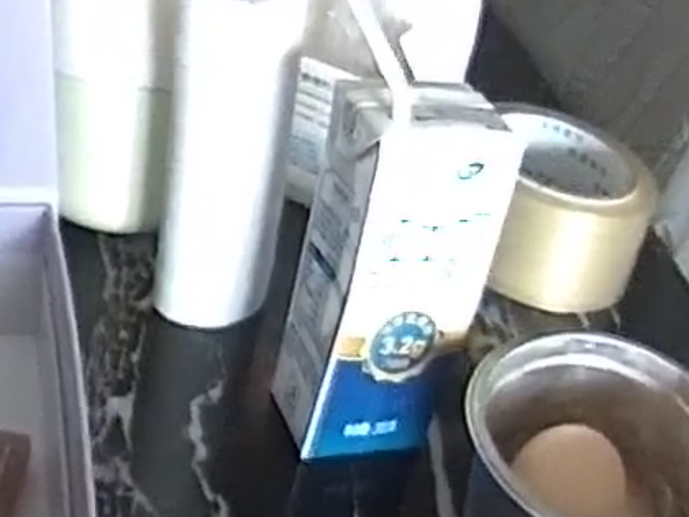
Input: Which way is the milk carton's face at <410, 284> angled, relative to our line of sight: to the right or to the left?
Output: To the right
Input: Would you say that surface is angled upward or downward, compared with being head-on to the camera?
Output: Downward
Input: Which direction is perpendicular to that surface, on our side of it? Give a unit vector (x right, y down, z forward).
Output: [0.35, 0.55, -0.76]
